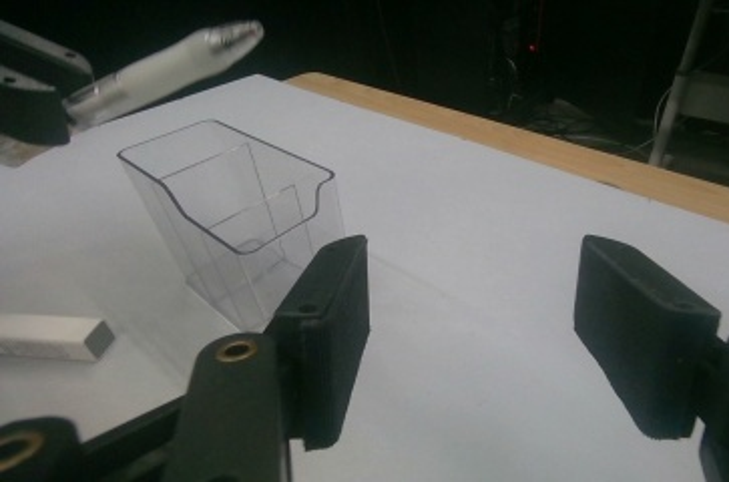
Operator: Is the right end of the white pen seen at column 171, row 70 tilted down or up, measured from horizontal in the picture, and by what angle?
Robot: 25° up
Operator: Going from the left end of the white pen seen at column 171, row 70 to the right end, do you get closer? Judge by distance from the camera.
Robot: Yes
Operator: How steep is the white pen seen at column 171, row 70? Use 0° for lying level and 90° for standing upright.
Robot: 20°
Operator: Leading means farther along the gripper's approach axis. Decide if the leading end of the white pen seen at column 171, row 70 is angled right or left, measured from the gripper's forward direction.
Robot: Left
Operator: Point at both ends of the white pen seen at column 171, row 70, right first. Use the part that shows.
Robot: column 262, row 28 and column 68, row 117
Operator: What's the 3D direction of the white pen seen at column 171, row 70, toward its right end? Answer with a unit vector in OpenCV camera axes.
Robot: (0.84, -0.15, -0.52)
